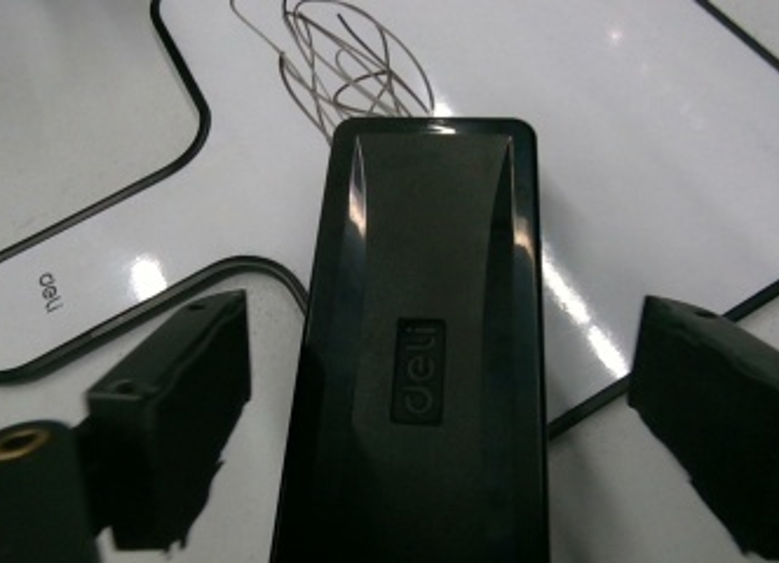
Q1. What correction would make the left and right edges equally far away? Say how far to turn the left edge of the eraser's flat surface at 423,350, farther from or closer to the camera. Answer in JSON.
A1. {"turn": "closer", "degrees": 2}

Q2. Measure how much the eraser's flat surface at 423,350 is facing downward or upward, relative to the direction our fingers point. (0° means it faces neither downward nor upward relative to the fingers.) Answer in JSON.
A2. {"direction": "up", "degrees": 42}

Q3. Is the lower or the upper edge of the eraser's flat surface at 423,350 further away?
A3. upper

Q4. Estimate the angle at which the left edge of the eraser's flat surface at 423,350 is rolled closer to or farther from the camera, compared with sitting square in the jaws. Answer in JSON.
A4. {"direction": "farther", "degrees": 6}

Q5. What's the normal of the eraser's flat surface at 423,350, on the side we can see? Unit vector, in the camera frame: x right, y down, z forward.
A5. (-0.09, -0.40, -0.91)

